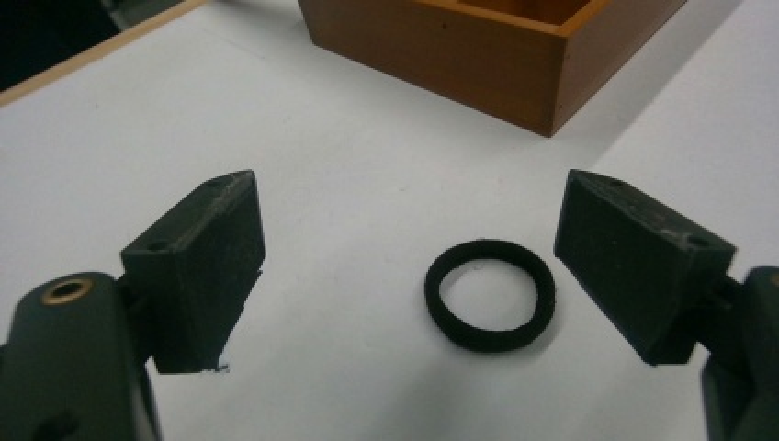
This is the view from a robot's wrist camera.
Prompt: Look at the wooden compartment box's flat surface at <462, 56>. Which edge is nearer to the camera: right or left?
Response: Right

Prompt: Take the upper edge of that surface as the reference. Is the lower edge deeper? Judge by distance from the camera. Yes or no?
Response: Yes

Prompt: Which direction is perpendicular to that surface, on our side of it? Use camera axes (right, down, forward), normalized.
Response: [-0.70, 0.58, -0.41]

